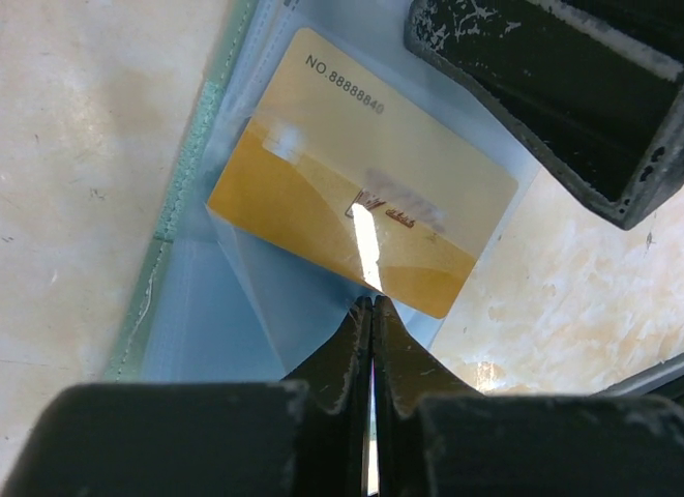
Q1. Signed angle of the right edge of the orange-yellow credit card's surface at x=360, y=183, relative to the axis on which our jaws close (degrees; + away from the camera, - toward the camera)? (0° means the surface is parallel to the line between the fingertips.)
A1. 22

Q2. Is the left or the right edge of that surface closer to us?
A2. left

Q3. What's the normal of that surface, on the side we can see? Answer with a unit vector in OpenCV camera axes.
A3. x=0.31, y=0.24, z=-0.92

